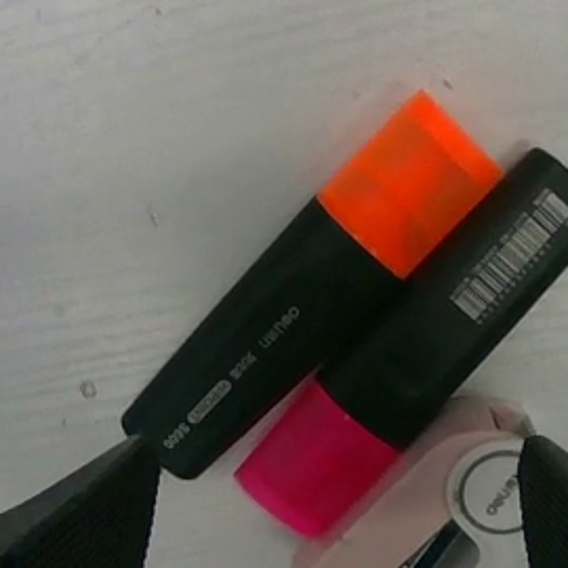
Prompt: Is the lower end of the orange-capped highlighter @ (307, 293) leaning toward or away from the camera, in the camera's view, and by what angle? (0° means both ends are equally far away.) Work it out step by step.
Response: Ends: lower (151, 455); upper (464, 131)
Axis, upper to lower (right, down, forward): x=-0.67, y=0.70, z=0.24
Result: Away from the camera by 14 degrees

